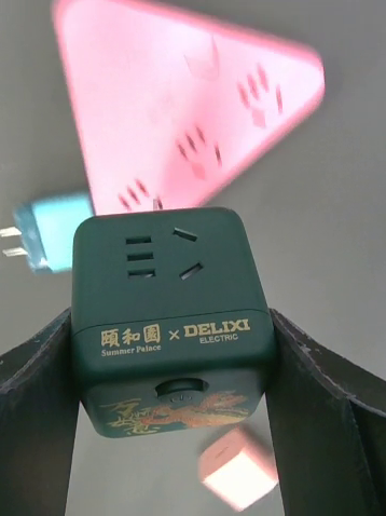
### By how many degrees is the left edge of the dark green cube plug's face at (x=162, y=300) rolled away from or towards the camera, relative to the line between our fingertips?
towards by 2°

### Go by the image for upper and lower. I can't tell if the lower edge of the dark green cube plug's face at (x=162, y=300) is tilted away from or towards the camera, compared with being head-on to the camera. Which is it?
towards

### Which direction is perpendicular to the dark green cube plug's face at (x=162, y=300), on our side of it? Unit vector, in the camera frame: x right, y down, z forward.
(0.05, -0.58, -0.81)

